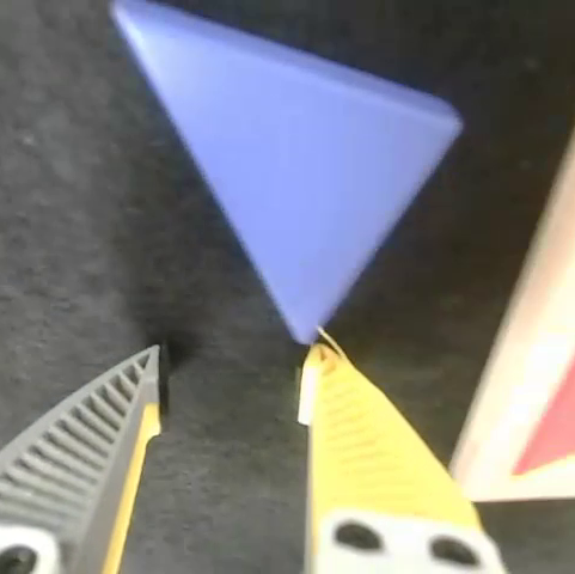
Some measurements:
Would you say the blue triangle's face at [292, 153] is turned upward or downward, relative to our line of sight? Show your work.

Normal (right, down, forward): (0.09, 0.66, -0.75)
Result: Downward.

